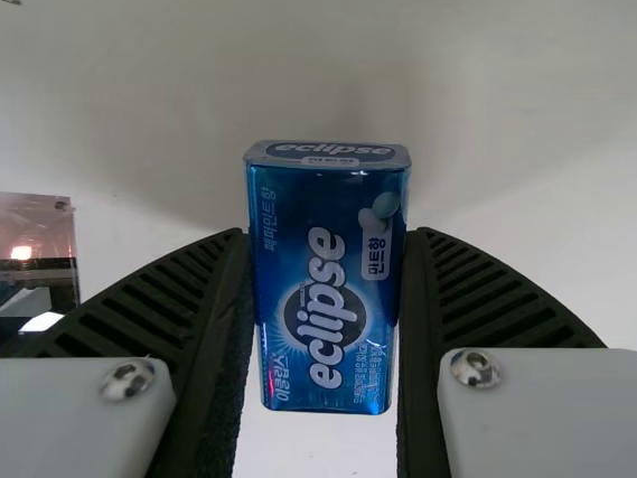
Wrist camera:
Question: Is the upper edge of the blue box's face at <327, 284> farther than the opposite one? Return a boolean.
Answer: False

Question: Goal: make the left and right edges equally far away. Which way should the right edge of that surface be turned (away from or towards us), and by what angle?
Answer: Turn it away from us by 7°.

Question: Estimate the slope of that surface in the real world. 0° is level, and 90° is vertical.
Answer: 11°.

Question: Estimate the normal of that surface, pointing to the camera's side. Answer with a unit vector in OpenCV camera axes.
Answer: [-0.13, 0.40, -0.91]

